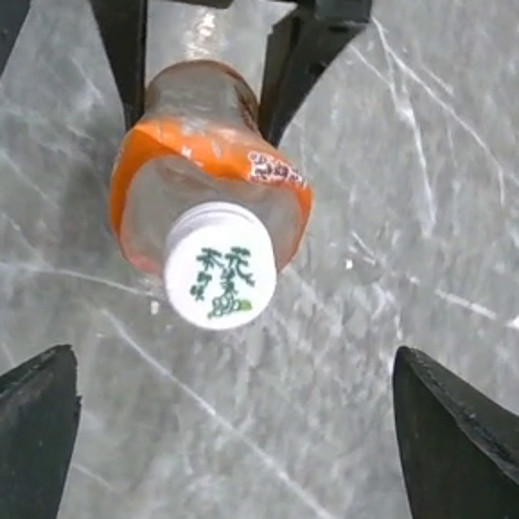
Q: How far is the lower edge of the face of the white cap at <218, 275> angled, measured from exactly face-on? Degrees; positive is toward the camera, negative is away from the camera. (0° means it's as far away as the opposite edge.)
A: -21
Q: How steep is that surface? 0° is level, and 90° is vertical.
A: 26°
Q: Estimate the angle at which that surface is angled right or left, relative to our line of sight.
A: 5° right
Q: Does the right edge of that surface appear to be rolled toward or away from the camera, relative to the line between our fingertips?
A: Away from the camera
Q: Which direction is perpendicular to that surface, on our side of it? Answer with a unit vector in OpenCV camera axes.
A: (0.14, 0.33, -0.93)
